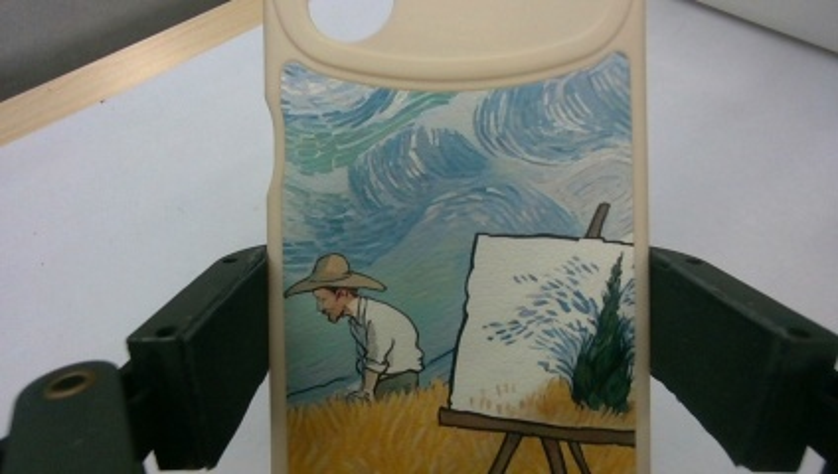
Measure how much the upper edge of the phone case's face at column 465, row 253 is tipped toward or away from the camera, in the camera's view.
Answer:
0°
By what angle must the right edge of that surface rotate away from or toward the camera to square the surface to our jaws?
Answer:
0°
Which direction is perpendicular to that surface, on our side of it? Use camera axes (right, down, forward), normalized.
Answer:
(0.00, -0.04, -1.00)
